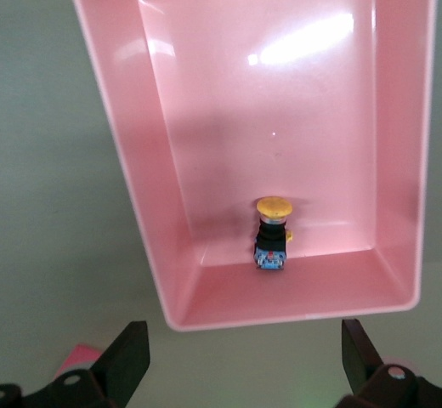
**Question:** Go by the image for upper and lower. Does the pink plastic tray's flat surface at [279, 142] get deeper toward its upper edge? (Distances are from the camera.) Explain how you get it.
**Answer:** Normal (right, down, forward): x=-0.14, y=0.39, z=-0.91
Result: No.

